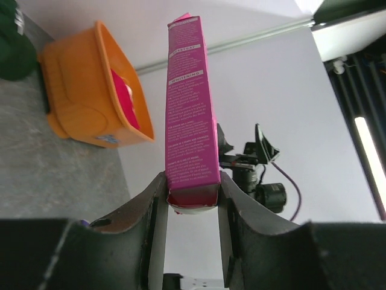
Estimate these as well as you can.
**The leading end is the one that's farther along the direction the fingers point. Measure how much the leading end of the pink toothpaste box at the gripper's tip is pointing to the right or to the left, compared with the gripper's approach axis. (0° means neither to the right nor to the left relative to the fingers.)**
Left by 3°

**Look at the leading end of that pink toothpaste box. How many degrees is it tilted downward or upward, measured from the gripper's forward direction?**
Up by 11°

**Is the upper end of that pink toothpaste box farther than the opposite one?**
Yes

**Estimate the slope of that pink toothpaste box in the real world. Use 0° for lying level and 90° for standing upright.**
12°

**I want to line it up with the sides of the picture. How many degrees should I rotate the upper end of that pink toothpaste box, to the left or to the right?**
Turn it right by 2°

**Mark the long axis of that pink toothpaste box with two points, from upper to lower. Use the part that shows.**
[185, 14] and [193, 211]

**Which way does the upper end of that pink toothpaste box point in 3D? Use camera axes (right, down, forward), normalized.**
(-0.04, -0.87, 0.49)

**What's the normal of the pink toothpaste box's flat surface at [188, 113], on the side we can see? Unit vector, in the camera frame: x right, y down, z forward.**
(-0.27, -0.47, -0.84)

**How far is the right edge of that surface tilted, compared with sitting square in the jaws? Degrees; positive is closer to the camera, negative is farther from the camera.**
15

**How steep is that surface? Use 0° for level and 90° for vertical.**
83°

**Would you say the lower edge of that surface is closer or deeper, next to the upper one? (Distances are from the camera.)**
Closer

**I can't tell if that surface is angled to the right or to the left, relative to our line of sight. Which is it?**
Left

